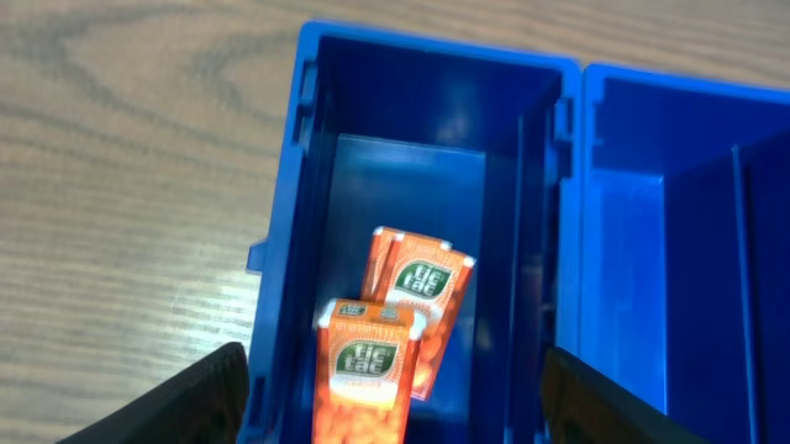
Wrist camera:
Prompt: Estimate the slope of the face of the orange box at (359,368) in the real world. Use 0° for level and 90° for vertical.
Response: 10 deg

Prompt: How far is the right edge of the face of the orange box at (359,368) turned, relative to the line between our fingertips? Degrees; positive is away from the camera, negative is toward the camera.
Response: 6

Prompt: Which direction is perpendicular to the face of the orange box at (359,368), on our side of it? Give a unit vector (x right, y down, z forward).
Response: x=0.05, y=-0.03, z=-1.00

